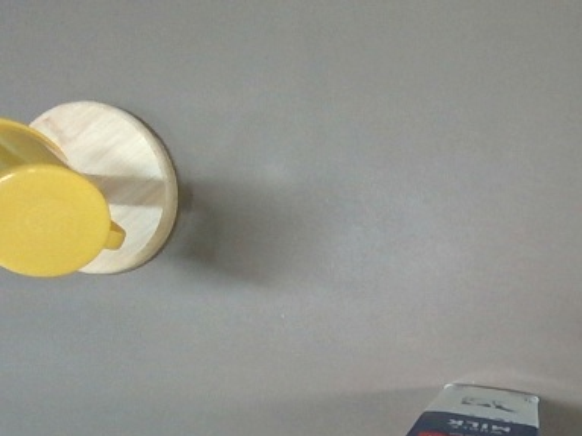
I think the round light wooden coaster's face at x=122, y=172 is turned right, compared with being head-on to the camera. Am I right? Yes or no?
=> No.
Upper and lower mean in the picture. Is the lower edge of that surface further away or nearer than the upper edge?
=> Nearer.
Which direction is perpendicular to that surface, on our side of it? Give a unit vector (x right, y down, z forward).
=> x=-0.35, y=-0.12, z=-0.93
